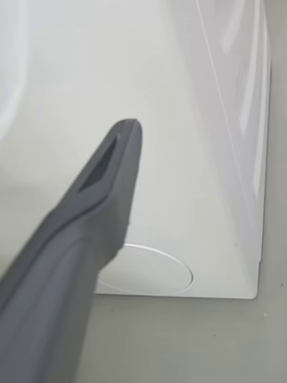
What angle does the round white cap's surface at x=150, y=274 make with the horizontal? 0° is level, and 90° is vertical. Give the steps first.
Normal (right, down, forward): x=-0.22, y=0.83, z=-0.52
Up: x=-0.31, y=-0.59, z=-0.74
Result: 88°
